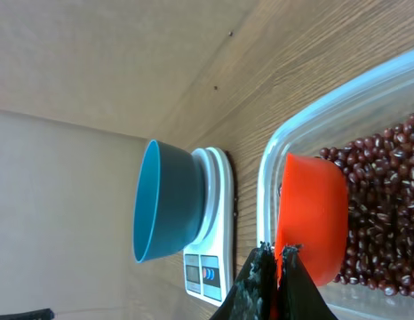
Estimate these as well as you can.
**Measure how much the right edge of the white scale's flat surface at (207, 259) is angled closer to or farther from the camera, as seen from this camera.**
closer to the camera by 69°

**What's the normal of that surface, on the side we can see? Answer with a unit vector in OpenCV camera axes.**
(-0.93, -0.02, -0.37)

